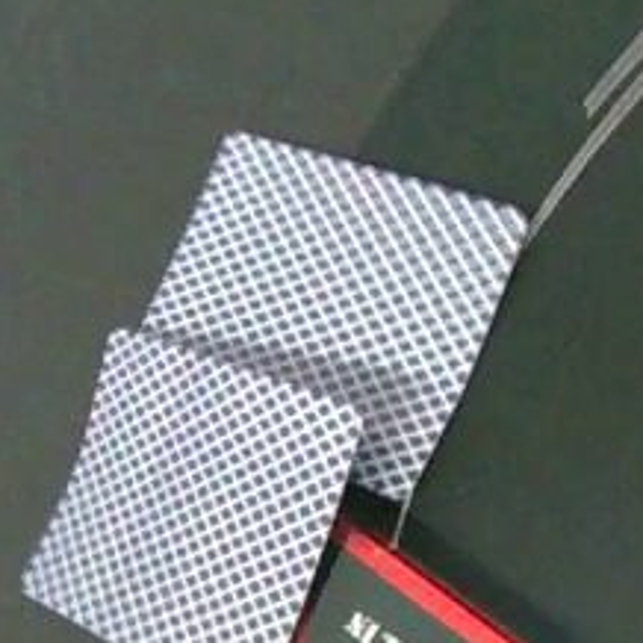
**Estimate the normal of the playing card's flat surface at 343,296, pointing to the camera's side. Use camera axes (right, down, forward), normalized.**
(-0.61, -0.38, -0.70)

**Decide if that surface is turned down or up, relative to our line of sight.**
Up.

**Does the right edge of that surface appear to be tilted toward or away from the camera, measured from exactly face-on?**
Toward.

